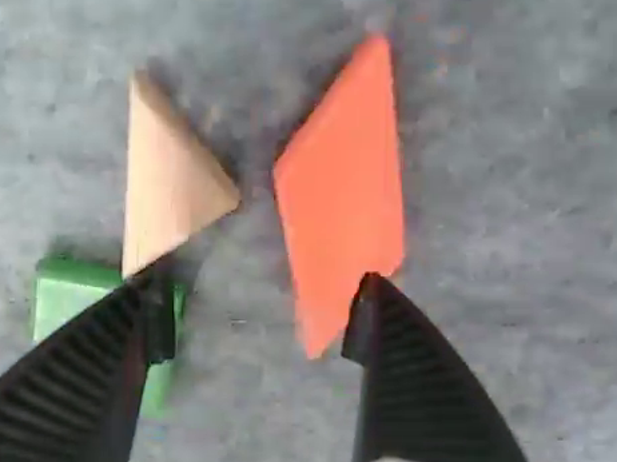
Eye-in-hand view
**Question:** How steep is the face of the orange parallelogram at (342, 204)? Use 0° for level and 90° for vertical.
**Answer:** 11 deg

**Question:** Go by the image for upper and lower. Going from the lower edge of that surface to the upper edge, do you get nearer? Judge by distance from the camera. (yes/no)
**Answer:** Yes

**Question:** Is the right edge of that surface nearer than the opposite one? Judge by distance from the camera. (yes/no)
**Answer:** No

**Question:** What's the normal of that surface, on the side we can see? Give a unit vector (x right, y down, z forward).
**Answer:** x=0.25, y=0.52, z=-0.81

